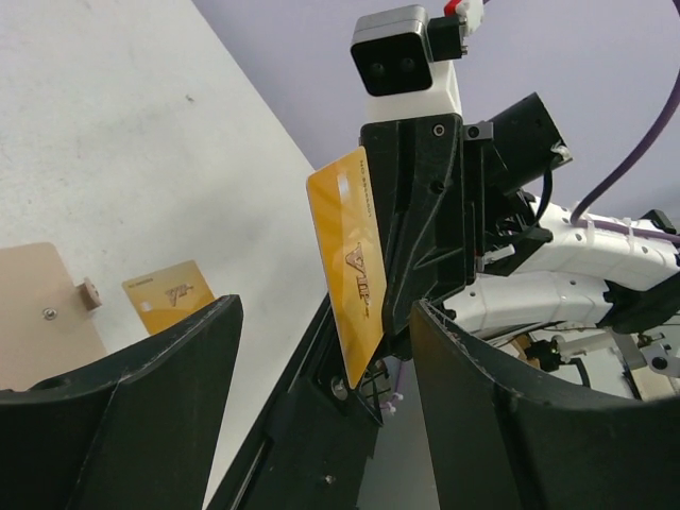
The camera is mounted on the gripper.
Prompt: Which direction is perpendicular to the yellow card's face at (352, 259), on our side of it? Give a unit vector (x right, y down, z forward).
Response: [0.89, -0.01, -0.45]

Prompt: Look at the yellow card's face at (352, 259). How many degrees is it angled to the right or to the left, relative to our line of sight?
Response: 65 degrees to the right

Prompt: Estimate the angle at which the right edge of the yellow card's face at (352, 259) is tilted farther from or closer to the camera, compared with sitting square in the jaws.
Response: 64 degrees farther from the camera

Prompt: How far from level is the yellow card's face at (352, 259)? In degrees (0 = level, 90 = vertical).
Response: 26 degrees

